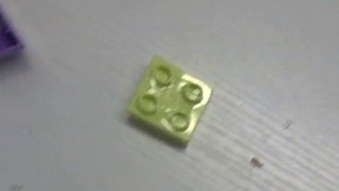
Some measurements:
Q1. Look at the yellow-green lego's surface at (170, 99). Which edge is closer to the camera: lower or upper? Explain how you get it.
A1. Normal (right, down, forward): (0.00, -0.23, -0.97)
Result: the lower edge

